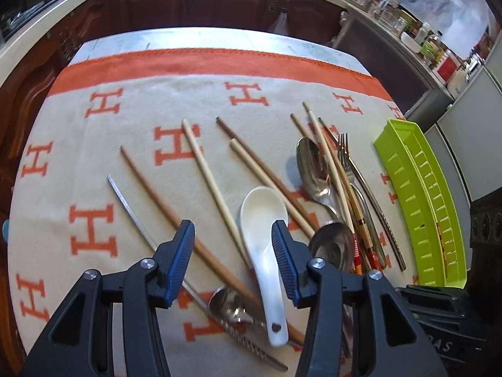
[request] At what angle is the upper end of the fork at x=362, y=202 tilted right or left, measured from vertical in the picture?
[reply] Left by 21 degrees
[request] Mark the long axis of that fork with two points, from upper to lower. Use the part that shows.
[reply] x=333, y=137 and x=383, y=269
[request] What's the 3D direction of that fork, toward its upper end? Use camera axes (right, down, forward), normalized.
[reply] [-0.26, -0.91, 0.33]
